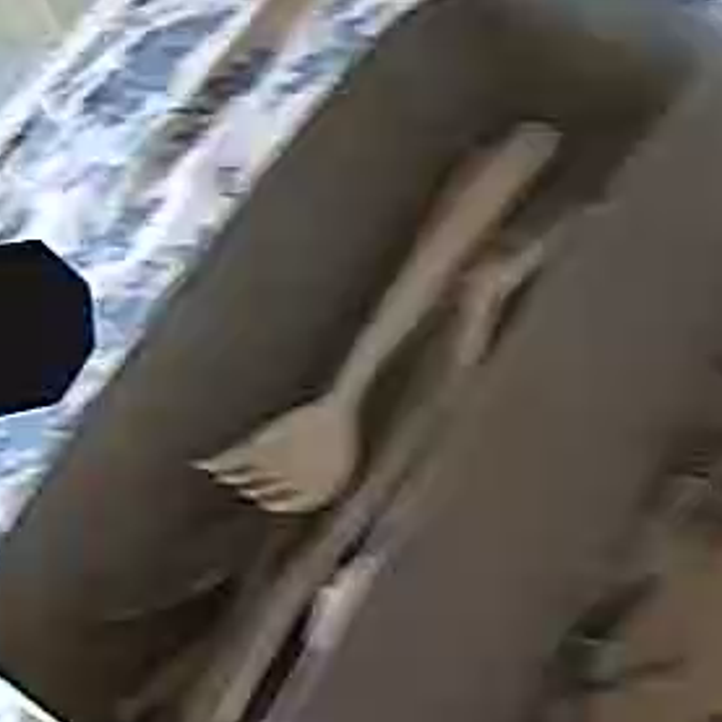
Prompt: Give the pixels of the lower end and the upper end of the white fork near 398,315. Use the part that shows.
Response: 268,519 and 539,116

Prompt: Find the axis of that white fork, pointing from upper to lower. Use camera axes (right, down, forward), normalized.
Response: x=-0.52, y=0.72, z=-0.46

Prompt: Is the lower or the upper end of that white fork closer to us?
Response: lower

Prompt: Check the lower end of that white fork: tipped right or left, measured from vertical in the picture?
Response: left

